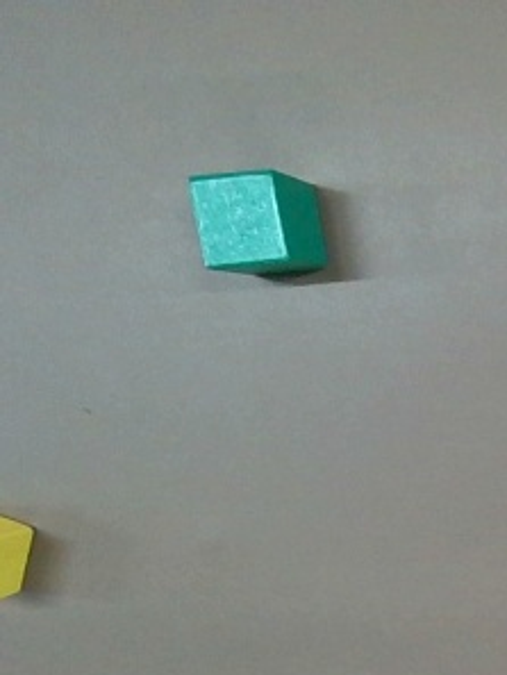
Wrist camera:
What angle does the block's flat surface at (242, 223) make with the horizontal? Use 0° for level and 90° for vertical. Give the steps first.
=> Normal (right, down, forward): (-0.47, 0.02, -0.88)
Up: (-0.47, 0.02, -0.88)
Result: 0 degrees
